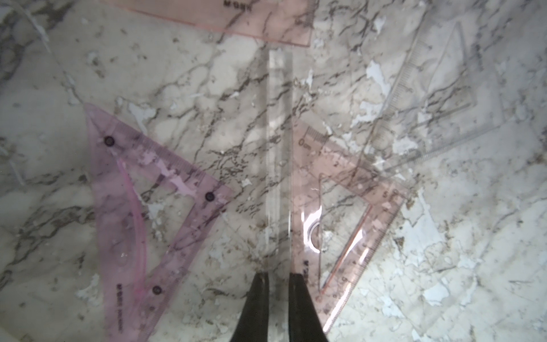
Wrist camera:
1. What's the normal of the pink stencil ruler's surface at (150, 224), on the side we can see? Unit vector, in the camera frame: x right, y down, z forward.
(0.09, 0.12, -0.99)
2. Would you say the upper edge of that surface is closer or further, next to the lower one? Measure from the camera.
Closer.
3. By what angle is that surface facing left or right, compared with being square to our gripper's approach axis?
6 degrees right.
